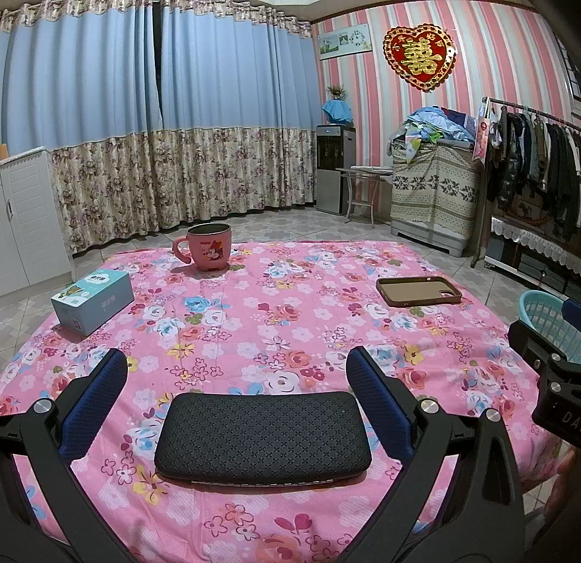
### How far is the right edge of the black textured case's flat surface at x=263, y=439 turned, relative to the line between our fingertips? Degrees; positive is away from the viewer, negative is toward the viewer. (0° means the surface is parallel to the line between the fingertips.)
-5

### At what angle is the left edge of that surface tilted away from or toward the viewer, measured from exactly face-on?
0°

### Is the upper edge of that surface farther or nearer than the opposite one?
farther

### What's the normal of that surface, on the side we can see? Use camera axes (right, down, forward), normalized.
[0.02, -0.89, -0.45]

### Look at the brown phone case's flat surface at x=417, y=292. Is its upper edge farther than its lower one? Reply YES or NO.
YES

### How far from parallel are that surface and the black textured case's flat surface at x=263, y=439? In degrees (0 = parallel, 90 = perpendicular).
1°

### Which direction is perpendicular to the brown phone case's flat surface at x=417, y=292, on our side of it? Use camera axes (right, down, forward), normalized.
[0.03, -0.89, -0.46]

